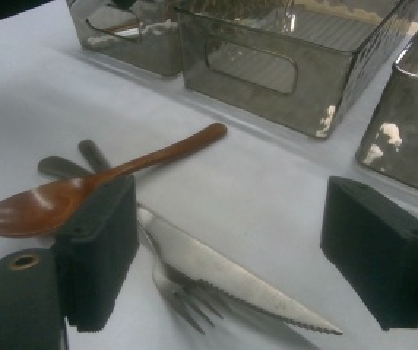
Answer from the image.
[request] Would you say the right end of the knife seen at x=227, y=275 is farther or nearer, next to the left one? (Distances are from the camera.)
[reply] nearer
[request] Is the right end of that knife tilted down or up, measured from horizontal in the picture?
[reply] down
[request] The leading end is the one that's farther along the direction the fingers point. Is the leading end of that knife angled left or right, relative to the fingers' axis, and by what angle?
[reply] 56° left
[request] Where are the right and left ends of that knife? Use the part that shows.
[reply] x=338, y=341 and x=131, y=218
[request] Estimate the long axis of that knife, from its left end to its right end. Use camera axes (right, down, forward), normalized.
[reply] [0.82, 0.36, -0.44]
